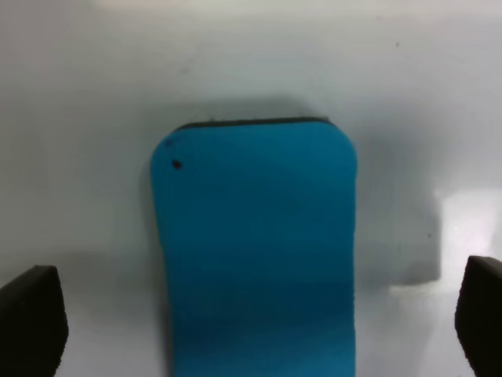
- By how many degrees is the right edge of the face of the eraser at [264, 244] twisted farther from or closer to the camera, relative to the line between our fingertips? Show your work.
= Normal (right, down, forward): x=-0.02, y=0.20, z=-0.98
Line between the fingertips: x=1.00, y=-0.01, z=0.00
Result: 2 deg closer
